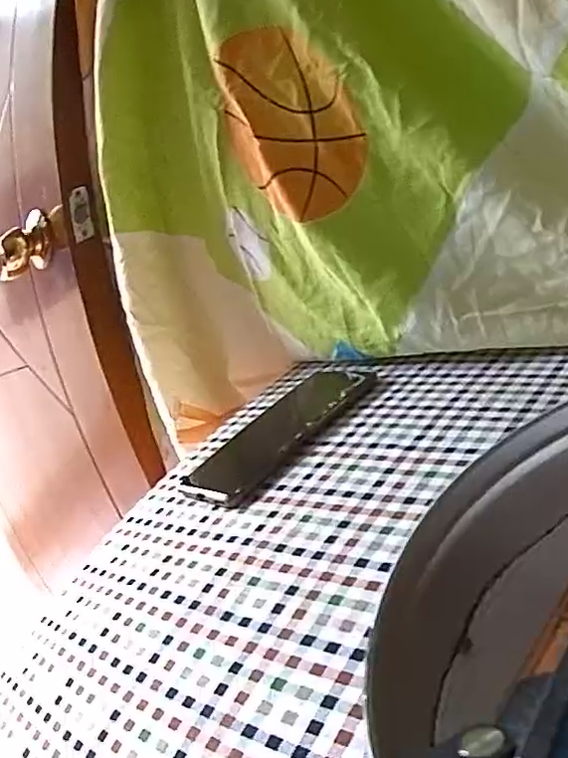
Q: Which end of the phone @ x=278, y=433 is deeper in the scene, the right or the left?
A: right
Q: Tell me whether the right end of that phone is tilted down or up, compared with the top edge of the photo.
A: up
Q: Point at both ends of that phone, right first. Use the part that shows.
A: x=370, y=364 and x=193, y=506
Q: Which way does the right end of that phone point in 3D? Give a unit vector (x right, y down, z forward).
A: (0.75, -0.47, 0.47)
